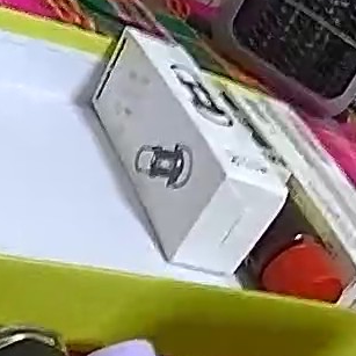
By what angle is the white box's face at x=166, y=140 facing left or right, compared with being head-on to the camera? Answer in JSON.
{"direction": "left", "degrees": 55}
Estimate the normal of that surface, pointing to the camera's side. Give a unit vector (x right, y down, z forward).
x=-0.79, y=-0.21, z=-0.58
